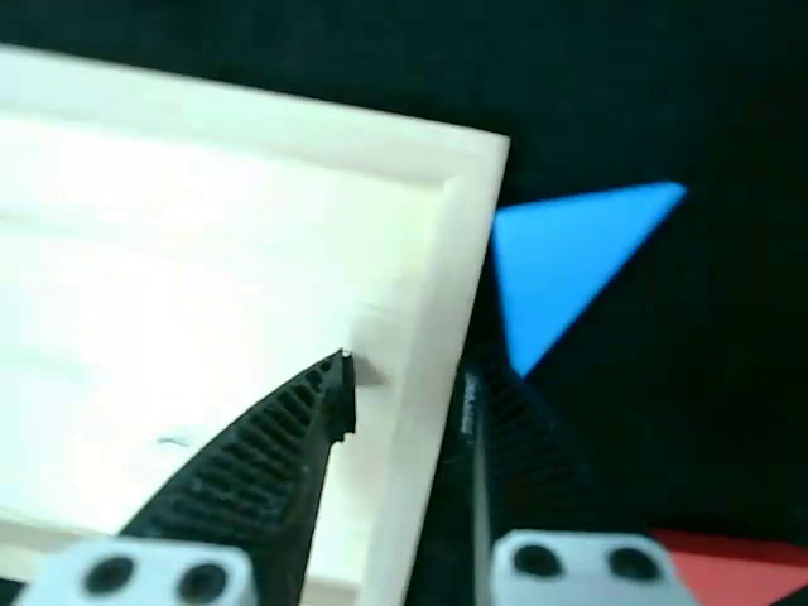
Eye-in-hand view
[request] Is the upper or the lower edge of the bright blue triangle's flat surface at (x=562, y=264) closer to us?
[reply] Upper.
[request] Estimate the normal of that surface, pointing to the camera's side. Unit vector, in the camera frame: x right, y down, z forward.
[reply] x=-0.05, y=0.32, z=-0.95
